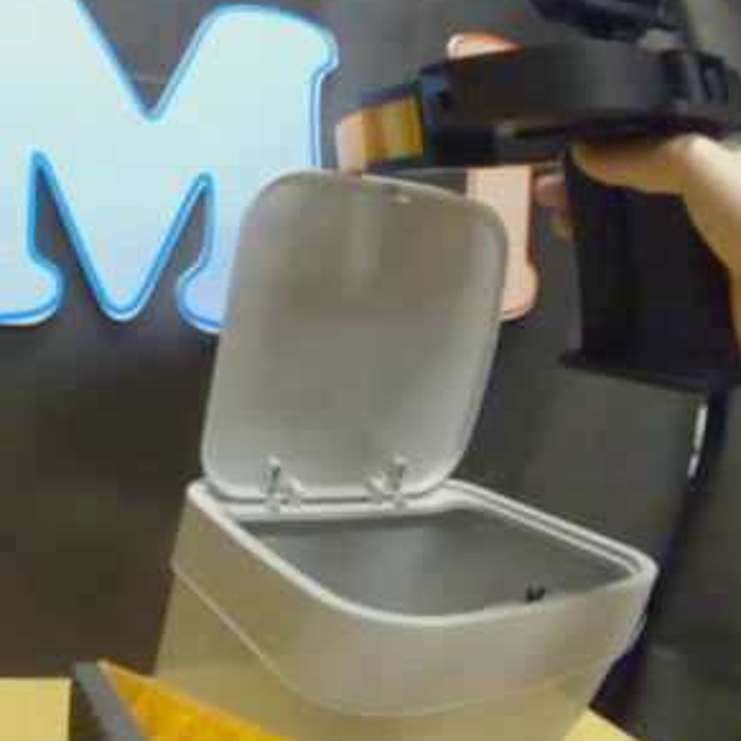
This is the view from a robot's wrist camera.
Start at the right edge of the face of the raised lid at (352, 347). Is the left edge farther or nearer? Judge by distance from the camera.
Nearer
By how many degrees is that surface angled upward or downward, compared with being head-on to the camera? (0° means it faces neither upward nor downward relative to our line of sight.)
Down by 13°
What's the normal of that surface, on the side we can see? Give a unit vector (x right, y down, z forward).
x=0.59, y=0.21, z=-0.78
